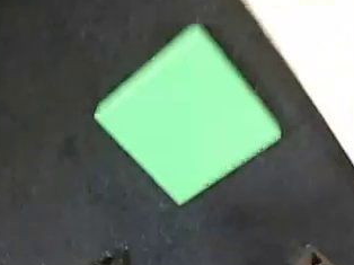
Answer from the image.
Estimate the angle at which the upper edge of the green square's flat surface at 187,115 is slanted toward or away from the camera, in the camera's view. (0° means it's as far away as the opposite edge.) 19° toward
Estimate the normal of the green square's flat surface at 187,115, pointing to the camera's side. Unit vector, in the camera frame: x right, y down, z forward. x=0.03, y=0.36, z=-0.93
